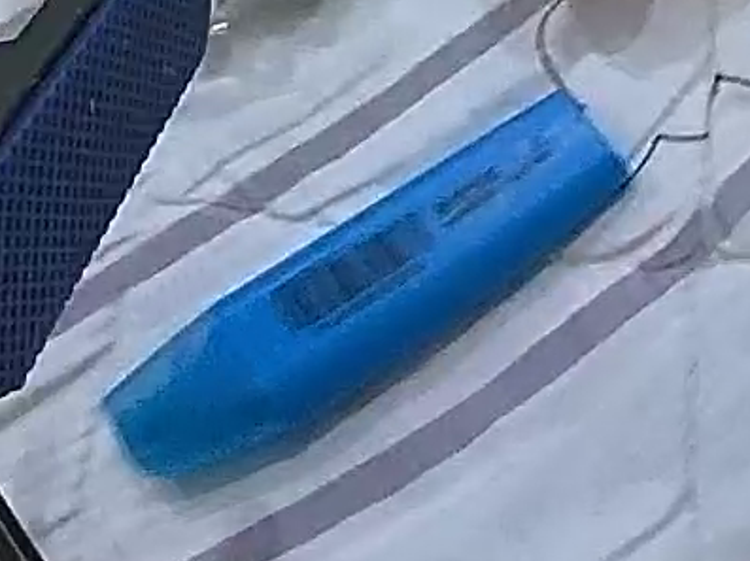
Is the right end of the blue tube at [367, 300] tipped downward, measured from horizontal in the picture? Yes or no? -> no
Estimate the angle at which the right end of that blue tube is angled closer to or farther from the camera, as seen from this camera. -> 6° closer to the camera
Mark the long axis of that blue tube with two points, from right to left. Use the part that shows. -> [600, 130] and [127, 452]
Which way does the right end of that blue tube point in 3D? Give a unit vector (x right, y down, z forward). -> x=0.80, y=-0.60, z=-0.09
